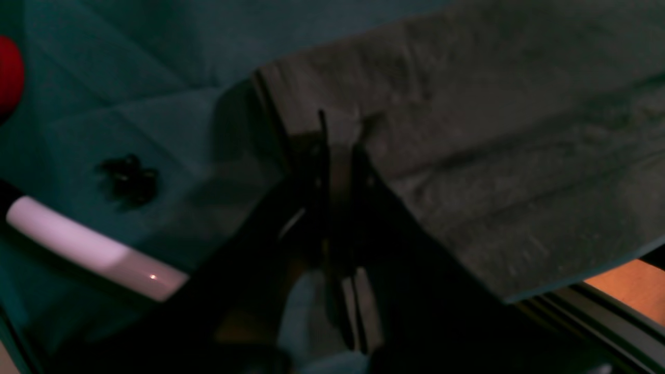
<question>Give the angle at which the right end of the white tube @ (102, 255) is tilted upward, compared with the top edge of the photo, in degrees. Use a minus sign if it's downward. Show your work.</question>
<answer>Ends: right (179, 292); left (7, 208)
Result: -26</answer>
